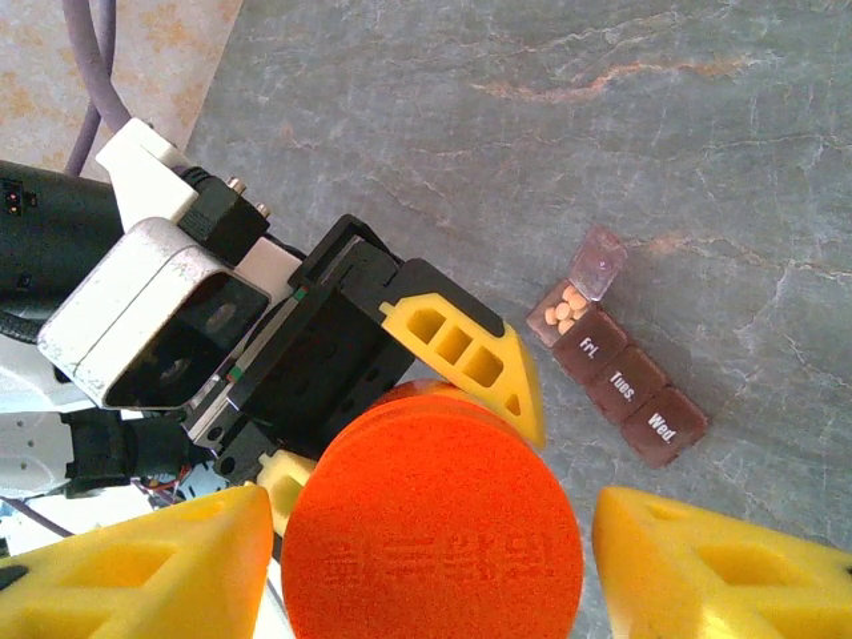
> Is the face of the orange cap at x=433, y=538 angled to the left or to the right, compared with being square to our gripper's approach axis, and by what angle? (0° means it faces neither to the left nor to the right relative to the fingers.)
3 deg right
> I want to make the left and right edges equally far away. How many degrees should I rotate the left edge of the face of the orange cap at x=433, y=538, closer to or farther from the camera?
turn it 3 deg farther from the camera
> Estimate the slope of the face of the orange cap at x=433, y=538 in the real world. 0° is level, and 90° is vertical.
39 deg
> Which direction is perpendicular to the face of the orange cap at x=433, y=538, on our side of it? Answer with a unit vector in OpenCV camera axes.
x=0.04, y=-0.08, z=-1.00
